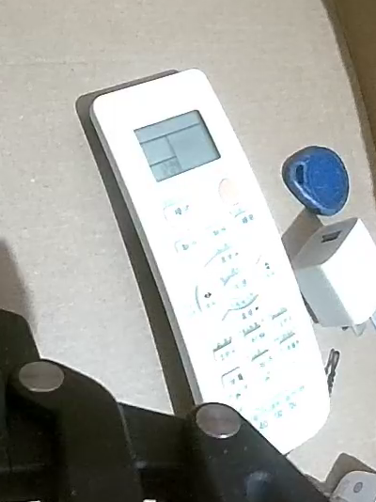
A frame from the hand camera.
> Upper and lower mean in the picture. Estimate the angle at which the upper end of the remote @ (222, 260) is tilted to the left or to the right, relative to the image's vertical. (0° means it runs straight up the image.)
20° to the left
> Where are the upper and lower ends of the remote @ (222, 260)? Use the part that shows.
(140, 72) and (282, 454)
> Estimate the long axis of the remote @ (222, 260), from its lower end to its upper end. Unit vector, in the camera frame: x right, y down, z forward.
(-0.38, -0.92, 0.02)
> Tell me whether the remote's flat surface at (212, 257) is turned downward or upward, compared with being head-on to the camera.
upward
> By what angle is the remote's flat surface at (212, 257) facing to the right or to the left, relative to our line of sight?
28° to the right
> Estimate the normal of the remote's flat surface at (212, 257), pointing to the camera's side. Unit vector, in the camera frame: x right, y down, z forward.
(0.42, -0.20, -0.88)
